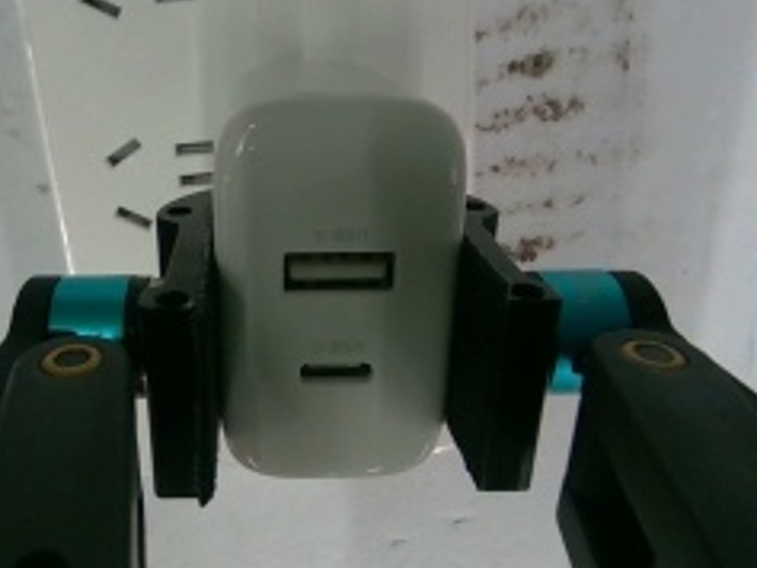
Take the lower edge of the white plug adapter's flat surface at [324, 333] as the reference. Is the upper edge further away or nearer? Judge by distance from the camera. nearer
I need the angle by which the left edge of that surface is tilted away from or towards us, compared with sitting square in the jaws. 0 deg
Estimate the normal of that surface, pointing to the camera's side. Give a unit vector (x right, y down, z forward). x=0.18, y=0.31, z=-0.93
